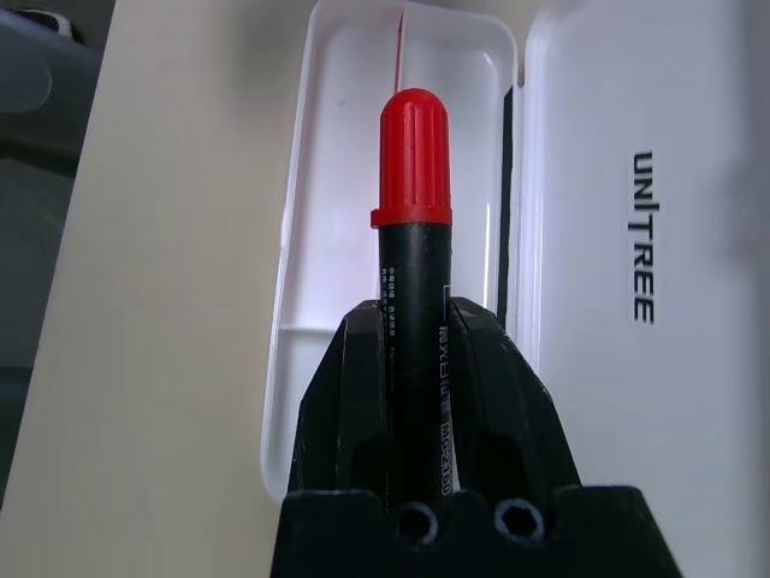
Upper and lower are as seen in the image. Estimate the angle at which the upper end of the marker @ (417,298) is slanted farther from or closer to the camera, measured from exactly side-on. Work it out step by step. Ends: upper (409,89); lower (425,511)
Axis, lower to upper (right, down, forward): x=-0.03, y=-1.00, z=0.04
Result: farther from the camera by 1 degree
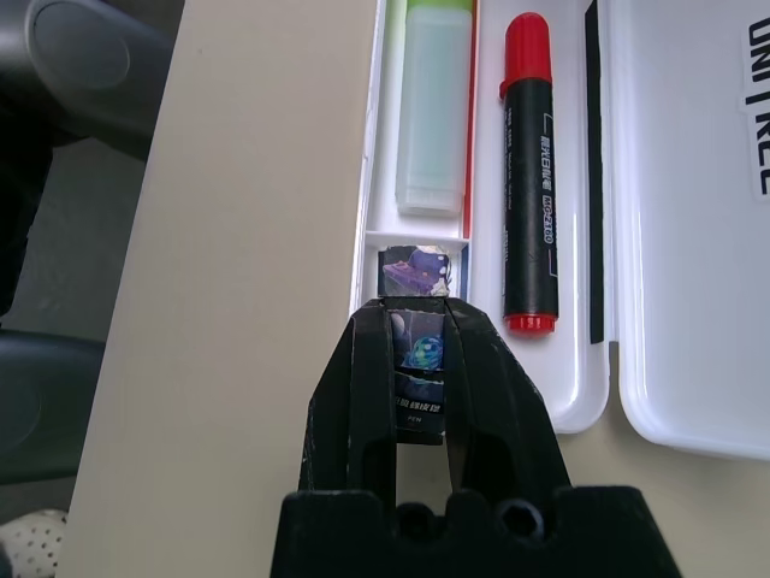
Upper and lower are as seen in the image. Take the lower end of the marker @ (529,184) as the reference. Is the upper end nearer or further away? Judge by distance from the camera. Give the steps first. Ends: upper (526,13); lower (531,336)
Axis, lower to upper (right, down, forward): x=0.05, y=-0.98, z=0.21
Result: further away
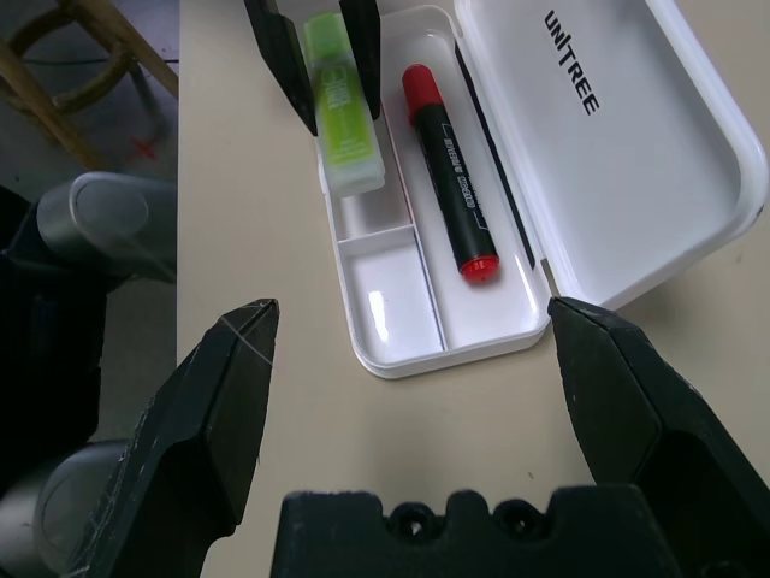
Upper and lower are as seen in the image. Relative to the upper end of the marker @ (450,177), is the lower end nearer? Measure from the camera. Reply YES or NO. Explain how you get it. Ends: lower (484,282); upper (412,65)
Axis, upper to lower (right, down, forward): x=0.21, y=0.89, z=-0.40
Result: YES
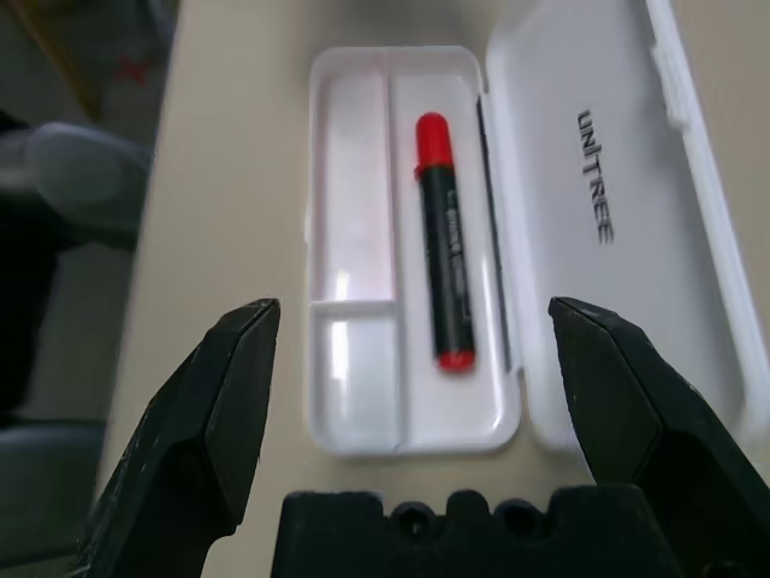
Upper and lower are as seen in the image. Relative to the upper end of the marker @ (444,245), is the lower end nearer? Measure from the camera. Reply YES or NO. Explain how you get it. Ends: lower (457,373); upper (430,112)
Axis, upper to lower (right, down, forward): x=0.06, y=0.95, z=-0.31
Result: YES
